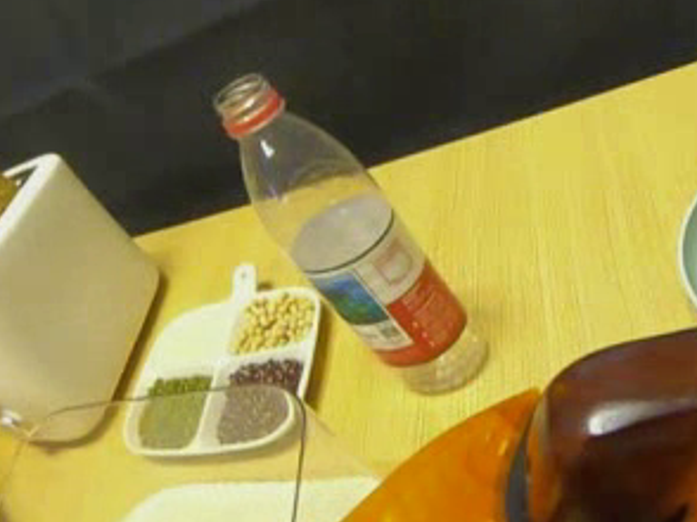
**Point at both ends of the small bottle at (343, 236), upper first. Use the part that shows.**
(233, 82) and (465, 383)

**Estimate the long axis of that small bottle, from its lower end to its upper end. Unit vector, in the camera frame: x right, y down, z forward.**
x=-0.52, y=-0.75, z=-0.40

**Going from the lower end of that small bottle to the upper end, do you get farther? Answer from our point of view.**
no

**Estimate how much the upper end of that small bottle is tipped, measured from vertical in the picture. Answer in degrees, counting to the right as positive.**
-38

